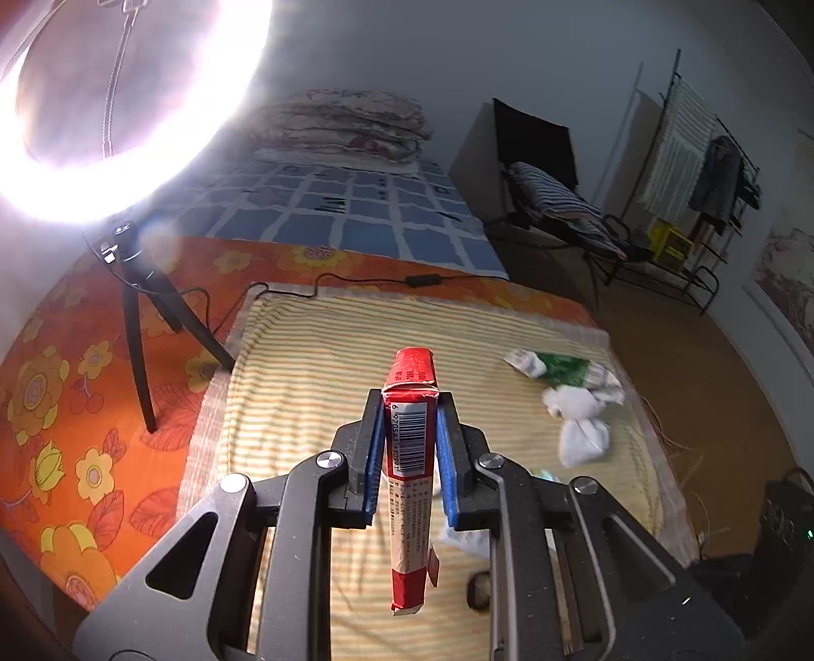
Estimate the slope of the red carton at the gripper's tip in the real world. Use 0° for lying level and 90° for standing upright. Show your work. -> Ends: upper (x=411, y=347); lower (x=408, y=614)
Axis, lower to upper (right, down, forward): x=0.01, y=-0.99, z=-0.13
Up: x=0.23, y=-0.70, z=-0.67
Result: 52°.
